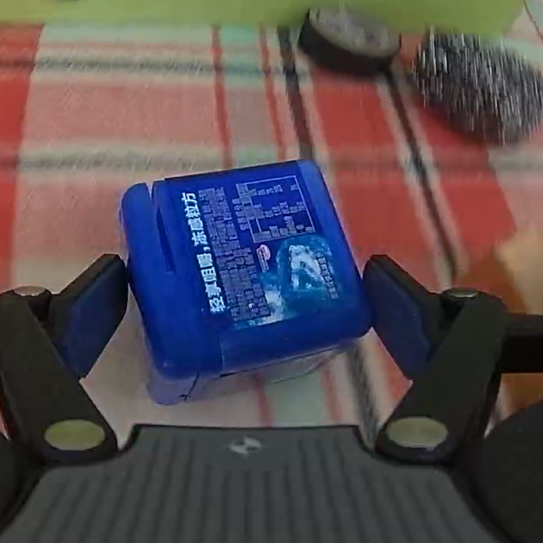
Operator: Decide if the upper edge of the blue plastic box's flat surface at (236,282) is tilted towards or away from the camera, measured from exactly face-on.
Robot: away
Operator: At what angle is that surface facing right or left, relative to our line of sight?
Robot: 1 deg right
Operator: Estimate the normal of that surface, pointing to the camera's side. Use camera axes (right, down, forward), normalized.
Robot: (0.07, -0.26, -0.96)
